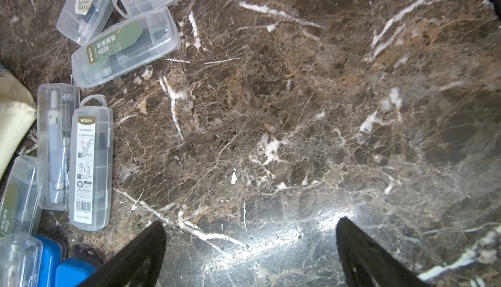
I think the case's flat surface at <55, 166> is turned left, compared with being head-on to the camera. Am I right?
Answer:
yep
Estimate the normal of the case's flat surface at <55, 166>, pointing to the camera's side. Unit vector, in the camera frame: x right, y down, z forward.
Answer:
x=-0.19, y=0.02, z=-0.98
